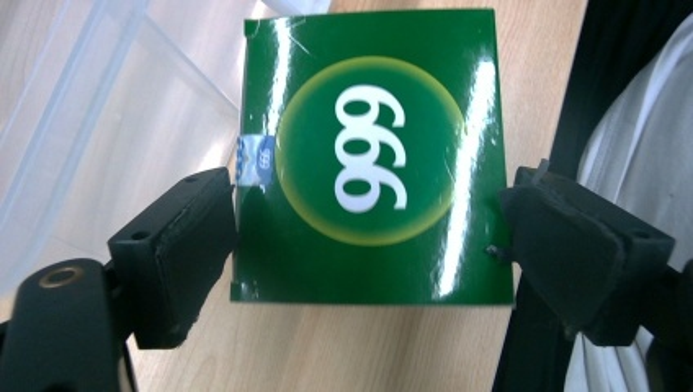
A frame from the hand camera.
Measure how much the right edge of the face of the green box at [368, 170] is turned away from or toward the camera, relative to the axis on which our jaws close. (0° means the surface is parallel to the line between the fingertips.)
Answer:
toward the camera by 5°
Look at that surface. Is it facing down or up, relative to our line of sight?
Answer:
up
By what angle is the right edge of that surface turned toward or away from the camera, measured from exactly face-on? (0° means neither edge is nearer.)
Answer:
toward the camera by 2°
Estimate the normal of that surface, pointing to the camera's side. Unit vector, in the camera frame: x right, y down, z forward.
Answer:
x=-0.09, y=-0.14, z=-0.99
